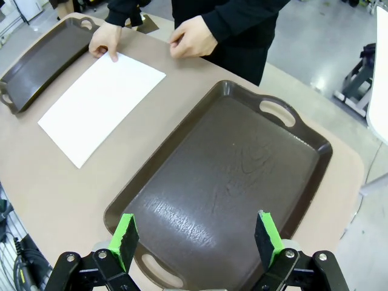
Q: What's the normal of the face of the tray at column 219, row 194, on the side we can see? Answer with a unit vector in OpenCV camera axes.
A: (-0.04, -0.43, -0.90)
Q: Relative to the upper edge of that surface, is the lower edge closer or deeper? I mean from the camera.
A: Closer
